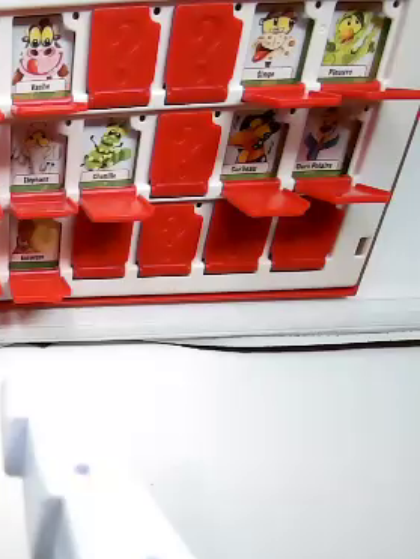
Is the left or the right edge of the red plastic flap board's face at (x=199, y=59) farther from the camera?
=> Right
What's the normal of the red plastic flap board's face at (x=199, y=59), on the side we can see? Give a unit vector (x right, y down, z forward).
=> (0.38, 0.43, -0.82)
